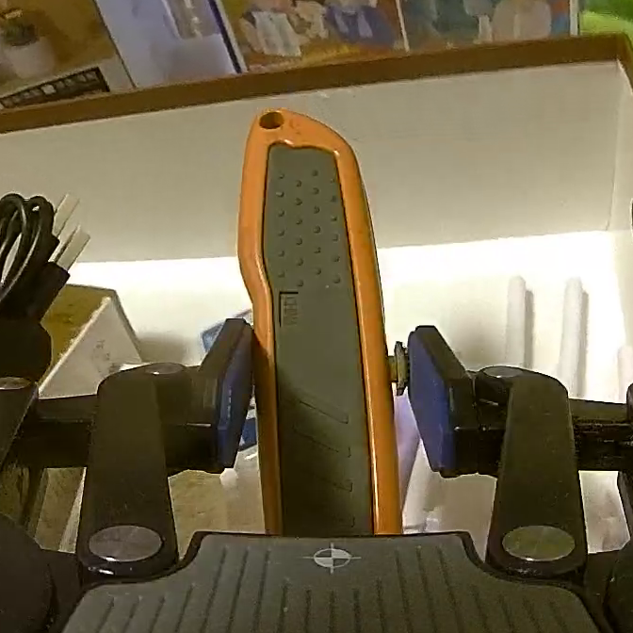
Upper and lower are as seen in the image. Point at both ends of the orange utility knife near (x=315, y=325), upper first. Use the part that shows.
(x=298, y=108) and (x=333, y=540)
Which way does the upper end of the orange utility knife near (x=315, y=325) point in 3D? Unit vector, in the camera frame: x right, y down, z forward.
[-0.07, -0.90, 0.42]
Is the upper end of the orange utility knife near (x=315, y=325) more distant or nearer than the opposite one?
more distant
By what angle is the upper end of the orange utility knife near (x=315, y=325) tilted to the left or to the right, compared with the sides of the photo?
5° to the left
